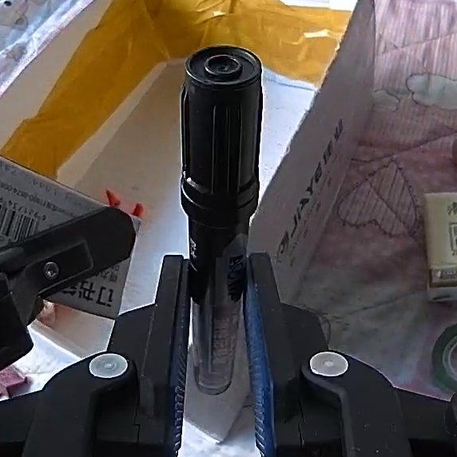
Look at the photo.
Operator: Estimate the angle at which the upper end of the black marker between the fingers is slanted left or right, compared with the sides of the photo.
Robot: 1 degree right
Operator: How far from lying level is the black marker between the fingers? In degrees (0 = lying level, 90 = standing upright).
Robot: 73 degrees
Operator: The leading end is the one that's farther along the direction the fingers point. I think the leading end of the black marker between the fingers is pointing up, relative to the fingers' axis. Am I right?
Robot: no
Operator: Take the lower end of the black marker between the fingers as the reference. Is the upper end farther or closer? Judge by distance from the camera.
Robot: closer
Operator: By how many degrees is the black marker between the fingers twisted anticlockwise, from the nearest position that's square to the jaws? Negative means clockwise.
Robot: 0
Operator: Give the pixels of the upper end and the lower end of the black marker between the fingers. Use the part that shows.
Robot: 222,45 and 213,395
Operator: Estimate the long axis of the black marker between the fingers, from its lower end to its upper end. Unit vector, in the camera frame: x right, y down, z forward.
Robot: x=0.03, y=-0.68, z=-0.73
